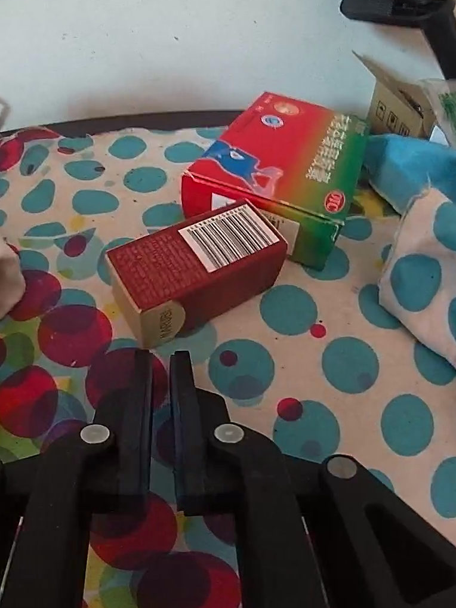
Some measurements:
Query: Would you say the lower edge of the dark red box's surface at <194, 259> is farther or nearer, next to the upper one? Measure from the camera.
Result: Nearer.
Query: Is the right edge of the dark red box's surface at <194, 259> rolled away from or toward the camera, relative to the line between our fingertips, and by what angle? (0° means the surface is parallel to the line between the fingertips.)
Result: 0 degrees.
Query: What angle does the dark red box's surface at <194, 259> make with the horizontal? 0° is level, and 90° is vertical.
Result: 7 degrees.
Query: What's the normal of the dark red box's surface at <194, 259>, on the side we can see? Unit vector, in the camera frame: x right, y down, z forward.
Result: [0.16, -0.48, -0.86]
